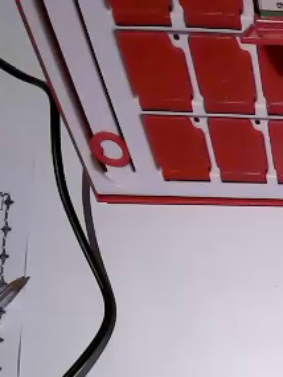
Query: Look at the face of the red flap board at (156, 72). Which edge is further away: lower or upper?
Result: Lower
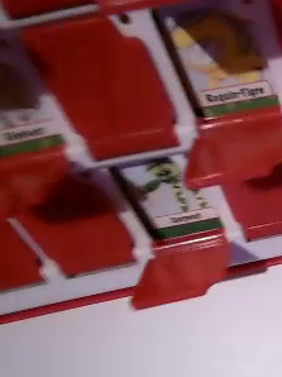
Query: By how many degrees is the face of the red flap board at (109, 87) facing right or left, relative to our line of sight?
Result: 15° left
